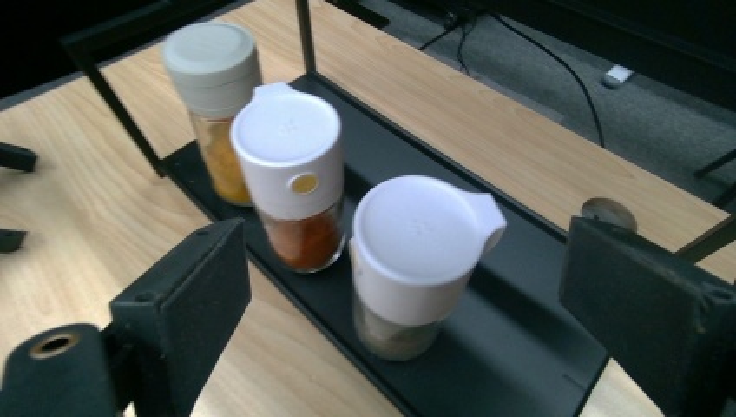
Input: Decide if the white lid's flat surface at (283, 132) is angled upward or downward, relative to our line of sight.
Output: upward
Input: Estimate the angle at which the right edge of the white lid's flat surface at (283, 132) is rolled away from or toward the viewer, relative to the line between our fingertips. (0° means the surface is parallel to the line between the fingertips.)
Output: 2 deg away from the viewer
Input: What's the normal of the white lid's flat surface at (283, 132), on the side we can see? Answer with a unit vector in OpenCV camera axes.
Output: x=0.04, y=-0.58, z=-0.81
